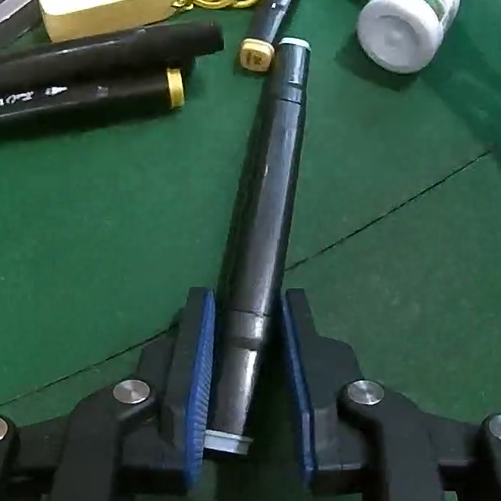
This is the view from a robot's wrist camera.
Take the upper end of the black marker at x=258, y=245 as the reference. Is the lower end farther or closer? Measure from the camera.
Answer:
closer
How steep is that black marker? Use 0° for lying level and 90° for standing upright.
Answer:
3°
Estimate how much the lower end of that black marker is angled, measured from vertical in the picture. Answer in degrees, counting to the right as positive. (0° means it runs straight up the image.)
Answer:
-9
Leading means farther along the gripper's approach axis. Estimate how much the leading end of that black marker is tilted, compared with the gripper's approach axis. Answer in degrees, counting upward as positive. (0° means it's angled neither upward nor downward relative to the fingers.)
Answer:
39
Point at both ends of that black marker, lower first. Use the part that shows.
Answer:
x=223, y=452 and x=290, y=37
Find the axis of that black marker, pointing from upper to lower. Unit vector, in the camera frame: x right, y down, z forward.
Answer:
x=-0.15, y=0.88, z=-0.46
